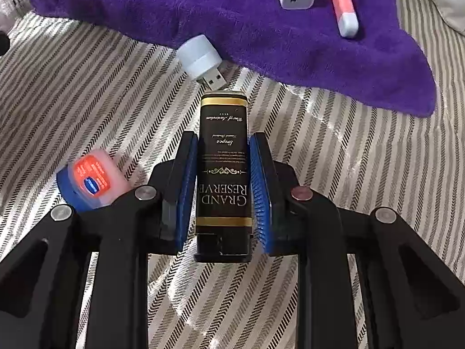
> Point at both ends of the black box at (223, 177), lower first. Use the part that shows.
(223, 263) and (223, 90)
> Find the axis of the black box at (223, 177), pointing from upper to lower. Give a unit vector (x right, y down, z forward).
x=0.01, y=0.98, z=-0.18
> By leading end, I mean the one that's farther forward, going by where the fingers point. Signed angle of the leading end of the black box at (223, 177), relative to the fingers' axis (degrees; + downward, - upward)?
-43
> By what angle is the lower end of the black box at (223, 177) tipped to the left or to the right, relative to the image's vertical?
0°
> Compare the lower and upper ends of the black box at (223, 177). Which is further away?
upper
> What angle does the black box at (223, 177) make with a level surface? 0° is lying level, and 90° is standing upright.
2°
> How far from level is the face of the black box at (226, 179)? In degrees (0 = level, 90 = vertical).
2°
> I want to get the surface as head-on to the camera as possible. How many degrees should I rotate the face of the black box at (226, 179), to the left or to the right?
0°
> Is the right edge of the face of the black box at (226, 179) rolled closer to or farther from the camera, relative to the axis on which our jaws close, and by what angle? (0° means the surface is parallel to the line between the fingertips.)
closer by 1°
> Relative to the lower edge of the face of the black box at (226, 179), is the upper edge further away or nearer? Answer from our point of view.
further away
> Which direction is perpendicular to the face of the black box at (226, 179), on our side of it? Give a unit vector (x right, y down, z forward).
x=0.02, y=-0.18, z=-0.98
